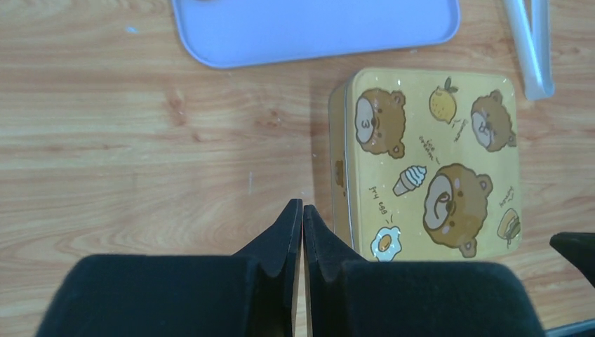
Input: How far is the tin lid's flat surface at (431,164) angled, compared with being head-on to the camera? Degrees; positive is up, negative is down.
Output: 3
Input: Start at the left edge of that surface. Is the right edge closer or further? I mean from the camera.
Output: Further.
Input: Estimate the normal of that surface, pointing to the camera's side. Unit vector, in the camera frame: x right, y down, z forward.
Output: [0.21, -0.03, -0.98]
